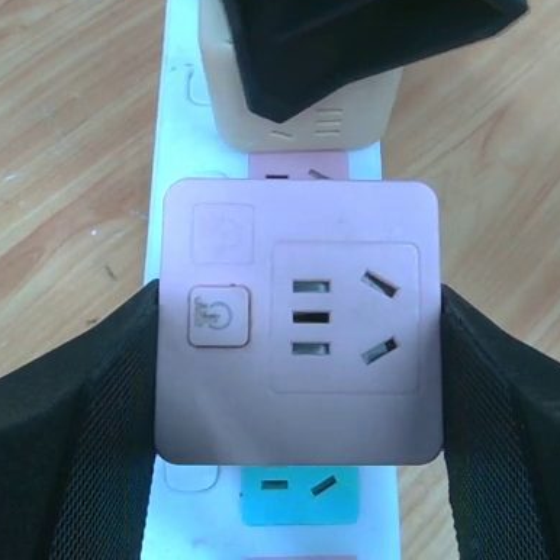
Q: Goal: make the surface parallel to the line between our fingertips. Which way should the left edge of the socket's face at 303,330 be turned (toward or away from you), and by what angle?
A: Turn it 1 deg away from me
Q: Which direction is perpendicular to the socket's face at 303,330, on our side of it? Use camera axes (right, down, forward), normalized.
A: (-0.03, -0.16, -0.99)
